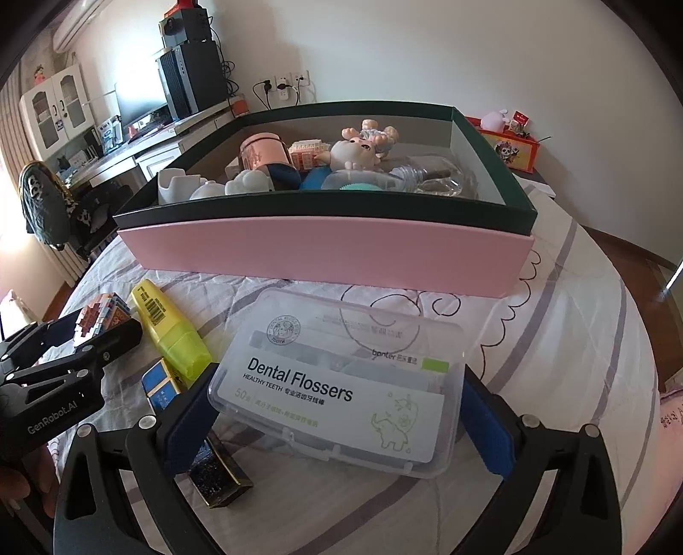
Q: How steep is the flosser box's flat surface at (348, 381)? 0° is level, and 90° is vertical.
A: 5 degrees
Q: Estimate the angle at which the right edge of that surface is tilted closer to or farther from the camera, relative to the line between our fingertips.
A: 3 degrees closer
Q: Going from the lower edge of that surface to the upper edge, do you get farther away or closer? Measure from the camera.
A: farther away
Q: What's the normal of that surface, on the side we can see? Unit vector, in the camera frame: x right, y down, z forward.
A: x=-0.03, y=-0.63, z=-0.78
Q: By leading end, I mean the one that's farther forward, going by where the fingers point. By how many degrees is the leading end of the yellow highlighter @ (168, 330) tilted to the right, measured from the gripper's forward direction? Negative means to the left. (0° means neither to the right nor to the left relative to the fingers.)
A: -55
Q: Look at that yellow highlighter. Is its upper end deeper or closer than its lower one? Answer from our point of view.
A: deeper
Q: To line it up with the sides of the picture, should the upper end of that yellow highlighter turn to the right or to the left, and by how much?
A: turn it 35 degrees right
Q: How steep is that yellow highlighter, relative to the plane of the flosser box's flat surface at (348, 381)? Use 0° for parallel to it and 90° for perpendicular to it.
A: 6 degrees
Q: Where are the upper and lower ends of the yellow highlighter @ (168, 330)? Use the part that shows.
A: (138, 283) and (201, 374)
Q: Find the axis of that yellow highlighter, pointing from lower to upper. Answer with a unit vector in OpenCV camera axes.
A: x=-0.80, y=-0.38, z=0.47
